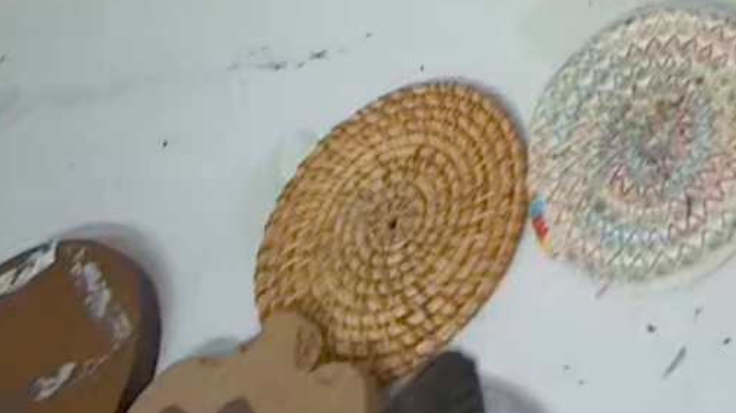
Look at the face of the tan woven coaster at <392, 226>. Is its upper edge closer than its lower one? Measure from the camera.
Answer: no
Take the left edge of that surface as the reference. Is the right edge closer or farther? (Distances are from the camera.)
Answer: closer
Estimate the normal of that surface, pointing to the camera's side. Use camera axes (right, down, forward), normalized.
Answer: [-0.52, -0.40, -0.76]
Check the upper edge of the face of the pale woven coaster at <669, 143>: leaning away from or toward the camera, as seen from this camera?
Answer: away from the camera
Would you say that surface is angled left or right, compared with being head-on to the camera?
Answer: left
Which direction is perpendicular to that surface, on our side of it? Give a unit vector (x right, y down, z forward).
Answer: [-0.52, -0.40, -0.75]
